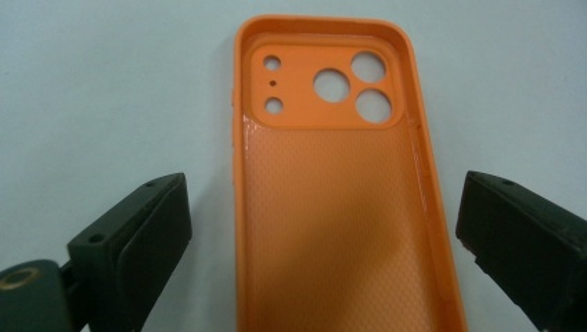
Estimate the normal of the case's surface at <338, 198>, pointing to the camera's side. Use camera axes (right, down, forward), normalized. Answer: [0.12, -0.29, -0.95]
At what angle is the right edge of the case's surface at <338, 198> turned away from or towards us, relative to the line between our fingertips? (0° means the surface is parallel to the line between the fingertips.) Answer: Away by 7°
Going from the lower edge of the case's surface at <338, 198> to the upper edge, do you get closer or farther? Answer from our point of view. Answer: Farther
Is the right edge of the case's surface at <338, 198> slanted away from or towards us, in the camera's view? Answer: Away
